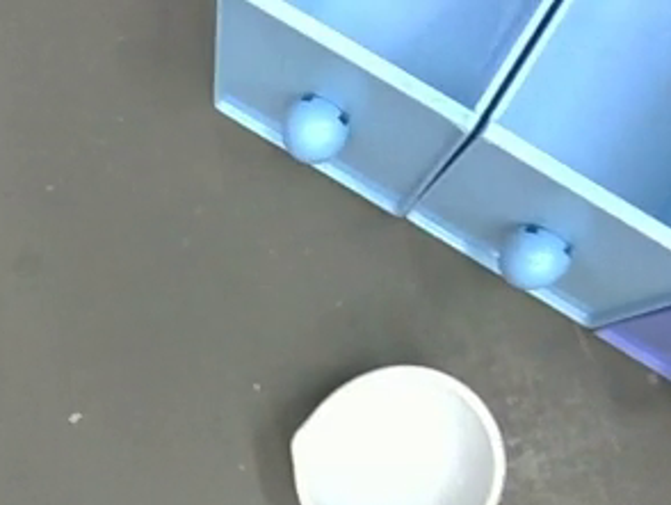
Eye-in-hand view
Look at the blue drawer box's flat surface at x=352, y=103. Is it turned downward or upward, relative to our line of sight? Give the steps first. Normal (right, down, forward): [-0.50, 0.83, -0.25]
Result: down
